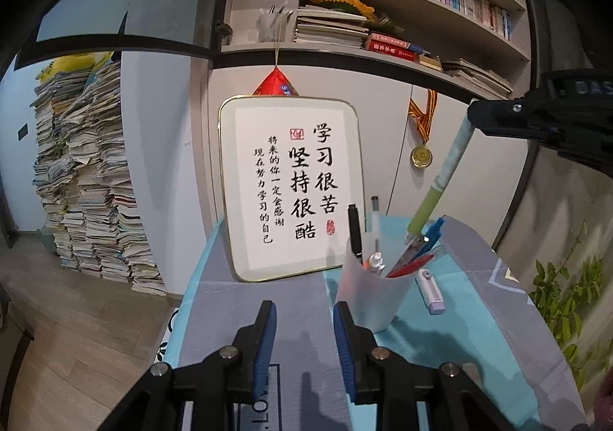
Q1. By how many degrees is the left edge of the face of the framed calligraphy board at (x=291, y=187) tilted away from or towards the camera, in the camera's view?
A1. 16 degrees towards

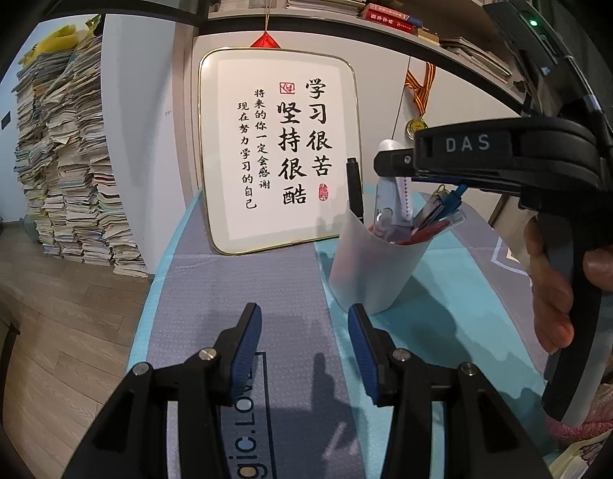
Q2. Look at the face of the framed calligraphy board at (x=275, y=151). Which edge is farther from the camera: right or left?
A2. right

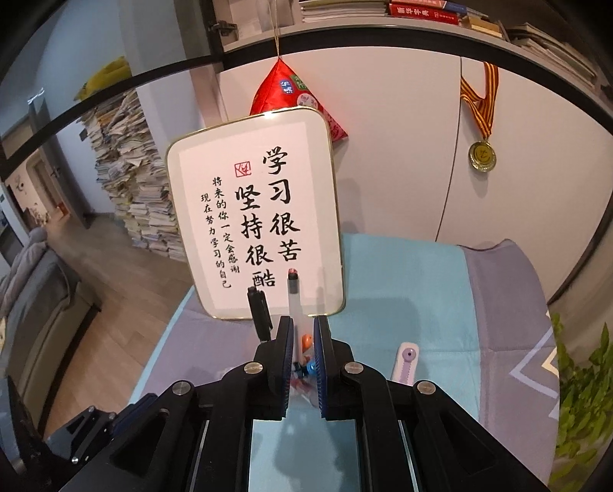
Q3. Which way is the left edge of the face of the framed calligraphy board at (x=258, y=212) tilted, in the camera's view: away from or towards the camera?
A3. away

